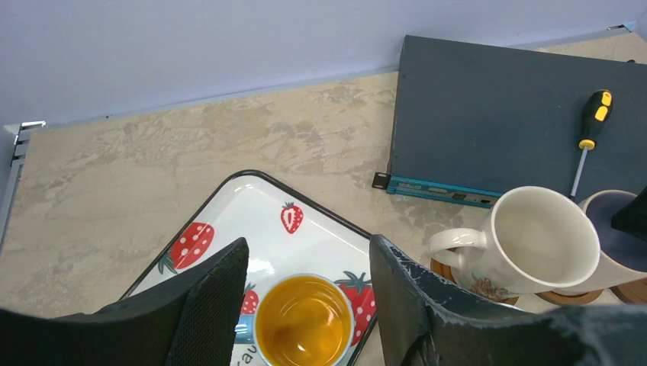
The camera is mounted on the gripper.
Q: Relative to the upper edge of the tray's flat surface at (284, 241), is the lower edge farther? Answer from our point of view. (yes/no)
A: no
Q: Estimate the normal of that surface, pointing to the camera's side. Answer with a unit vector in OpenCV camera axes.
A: x=-0.01, y=-0.46, z=-0.89
